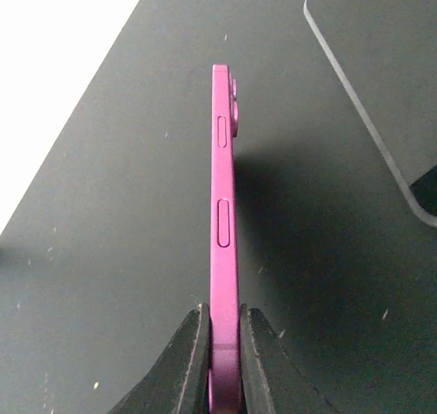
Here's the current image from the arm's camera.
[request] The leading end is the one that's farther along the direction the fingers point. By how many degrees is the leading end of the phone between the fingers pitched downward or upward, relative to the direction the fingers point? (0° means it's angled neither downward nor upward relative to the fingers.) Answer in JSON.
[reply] {"direction": "up", "degrees": 30}
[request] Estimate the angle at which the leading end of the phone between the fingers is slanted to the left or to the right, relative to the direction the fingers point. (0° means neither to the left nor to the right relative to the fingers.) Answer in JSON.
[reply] {"direction": "left", "degrees": 1}
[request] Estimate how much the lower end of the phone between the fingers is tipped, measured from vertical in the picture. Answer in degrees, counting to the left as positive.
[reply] 0
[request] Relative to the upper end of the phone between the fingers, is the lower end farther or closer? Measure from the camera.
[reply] closer
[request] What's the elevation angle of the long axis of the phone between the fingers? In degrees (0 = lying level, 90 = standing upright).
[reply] 9 degrees
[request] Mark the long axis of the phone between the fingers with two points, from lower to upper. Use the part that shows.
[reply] 223,412 and 223,65
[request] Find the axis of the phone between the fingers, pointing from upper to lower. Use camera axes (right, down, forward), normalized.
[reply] x=-0.01, y=0.82, z=-0.57
